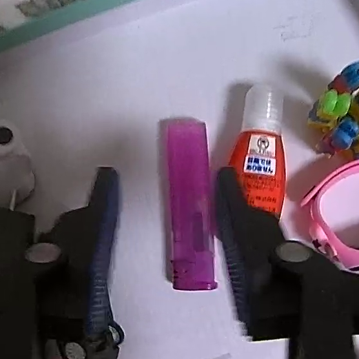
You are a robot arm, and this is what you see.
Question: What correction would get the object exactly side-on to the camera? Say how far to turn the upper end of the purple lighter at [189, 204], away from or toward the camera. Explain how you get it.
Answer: Ends: upper [185, 117]; lower [193, 291]
Axis, lower to upper (right, down, forward): [-0.04, -0.99, 0.14]
Result: Turn it toward the camera by 4°.

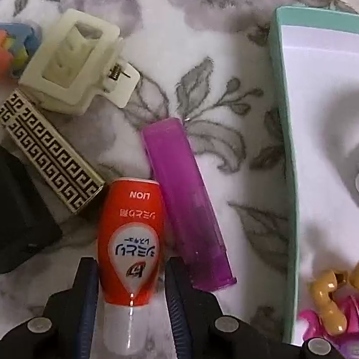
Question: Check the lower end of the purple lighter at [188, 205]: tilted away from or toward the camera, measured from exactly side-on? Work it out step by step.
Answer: Ends: lower [216, 290]; upper [157, 121]
Axis, upper to lower (right, down, forward): [0.33, 0.91, -0.26]
Result: Toward.

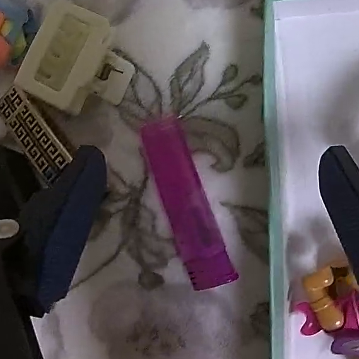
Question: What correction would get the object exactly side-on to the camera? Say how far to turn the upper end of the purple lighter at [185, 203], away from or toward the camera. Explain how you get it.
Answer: Ends: upper [160, 118]; lower [213, 287]
Axis, lower to upper (right, down, forward): [-0.28, -0.95, 0.16]
Result: Turn it toward the camera by 6°.

